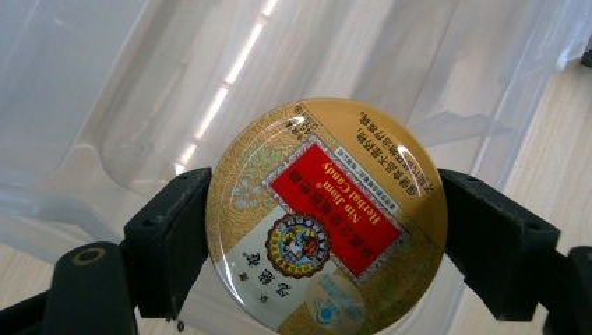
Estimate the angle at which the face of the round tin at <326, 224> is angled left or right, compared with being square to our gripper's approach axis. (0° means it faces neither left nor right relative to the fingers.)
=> 1° right.
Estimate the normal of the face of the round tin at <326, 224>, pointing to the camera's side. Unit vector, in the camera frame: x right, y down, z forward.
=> (0.02, -0.03, -1.00)
